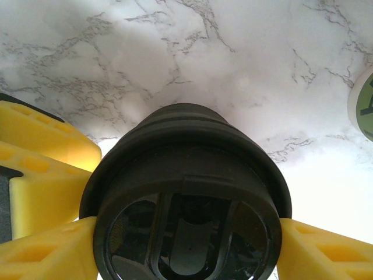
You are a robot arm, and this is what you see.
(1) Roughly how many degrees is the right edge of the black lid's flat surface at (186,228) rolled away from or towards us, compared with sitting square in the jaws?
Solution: 2 degrees away
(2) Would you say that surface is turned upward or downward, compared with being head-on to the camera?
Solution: down
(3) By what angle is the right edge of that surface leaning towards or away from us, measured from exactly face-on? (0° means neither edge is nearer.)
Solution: 1 degree away
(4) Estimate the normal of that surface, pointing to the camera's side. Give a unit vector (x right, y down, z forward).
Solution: x=0.02, y=0.35, z=-0.94
